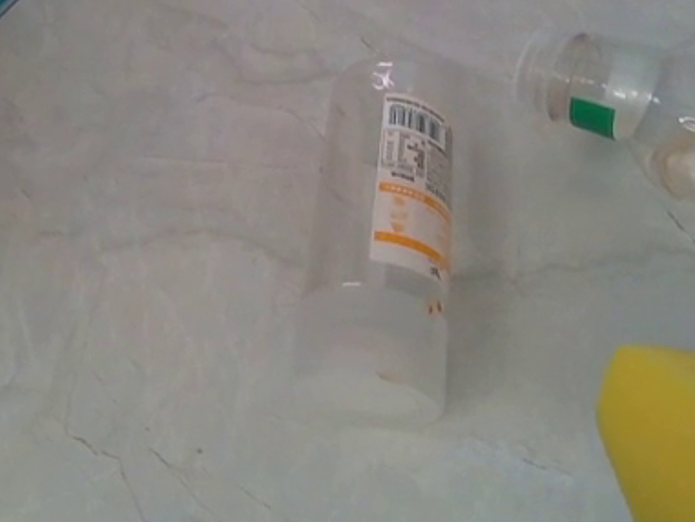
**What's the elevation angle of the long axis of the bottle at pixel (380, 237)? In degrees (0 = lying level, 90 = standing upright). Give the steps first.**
Ends: upper (395, 61); lower (364, 424)
Axis, lower to upper (right, down, forward): (0.11, -0.90, 0.42)
Up: (-0.25, -0.47, -0.84)
Result: 2°

